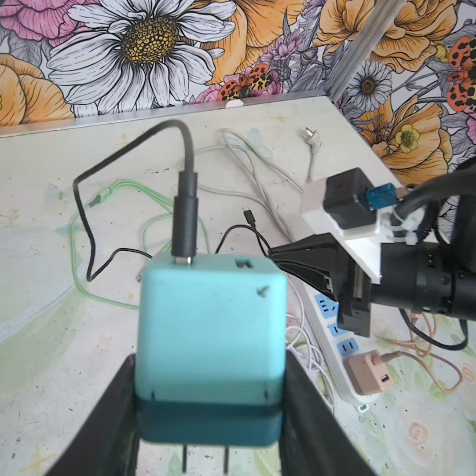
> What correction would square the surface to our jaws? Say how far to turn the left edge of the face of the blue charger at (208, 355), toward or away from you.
Turn it toward me by 1 degree.
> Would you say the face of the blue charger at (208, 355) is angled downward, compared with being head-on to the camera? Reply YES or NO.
YES
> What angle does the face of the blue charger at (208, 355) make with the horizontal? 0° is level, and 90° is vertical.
38 degrees.
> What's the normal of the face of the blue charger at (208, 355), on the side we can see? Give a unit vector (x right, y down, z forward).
(0.08, 0.11, -0.99)
